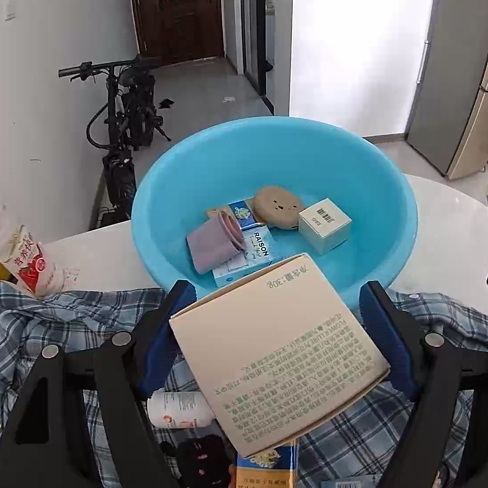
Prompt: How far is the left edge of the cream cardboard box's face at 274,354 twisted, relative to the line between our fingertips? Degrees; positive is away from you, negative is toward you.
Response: -2

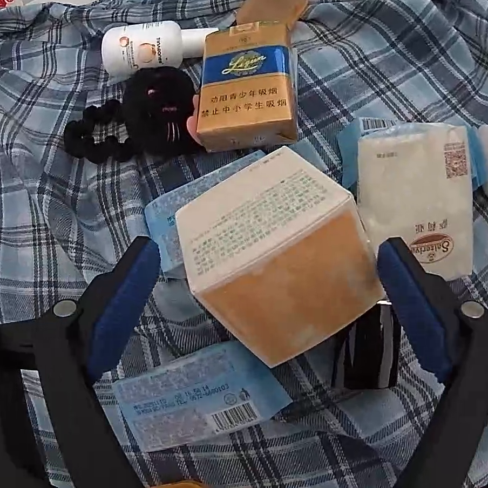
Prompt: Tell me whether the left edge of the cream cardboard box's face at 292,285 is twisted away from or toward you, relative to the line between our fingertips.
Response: toward me

